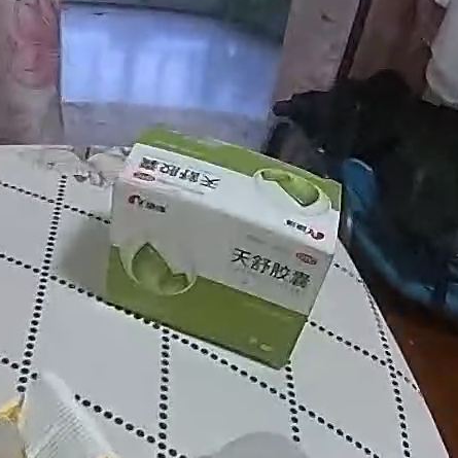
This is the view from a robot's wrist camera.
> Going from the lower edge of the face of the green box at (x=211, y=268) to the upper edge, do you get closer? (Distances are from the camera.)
yep
